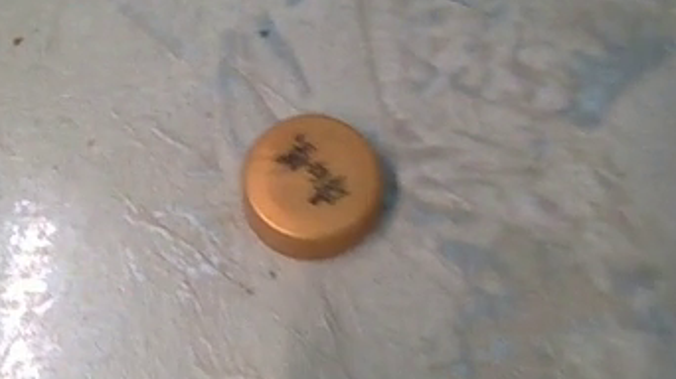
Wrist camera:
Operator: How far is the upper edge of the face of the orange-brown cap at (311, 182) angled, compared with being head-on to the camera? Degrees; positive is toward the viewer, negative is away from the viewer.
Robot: -21
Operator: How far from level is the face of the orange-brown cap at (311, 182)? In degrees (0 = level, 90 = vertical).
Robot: 3 degrees
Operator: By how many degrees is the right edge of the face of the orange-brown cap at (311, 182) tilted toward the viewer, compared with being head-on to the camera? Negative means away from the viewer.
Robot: -2
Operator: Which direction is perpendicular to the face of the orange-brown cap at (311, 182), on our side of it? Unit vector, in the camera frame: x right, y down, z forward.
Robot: (0.07, -0.34, -0.94)
